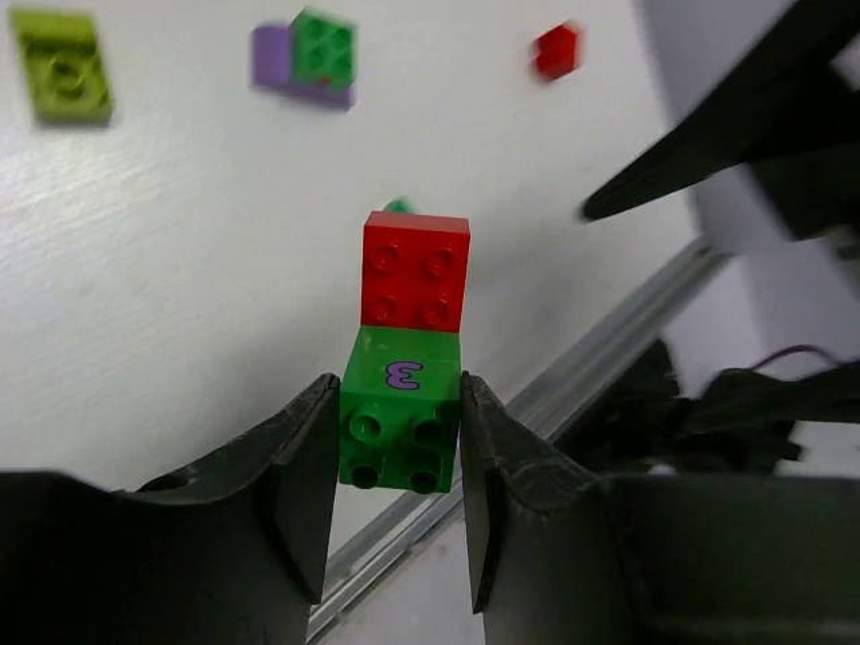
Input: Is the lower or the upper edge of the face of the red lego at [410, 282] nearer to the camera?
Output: upper
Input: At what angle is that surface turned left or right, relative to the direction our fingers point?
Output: right by 1 degree
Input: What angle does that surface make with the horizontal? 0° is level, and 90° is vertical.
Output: 39 degrees
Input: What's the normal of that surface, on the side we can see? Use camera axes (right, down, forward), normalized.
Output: x=0.02, y=0.35, z=-0.94
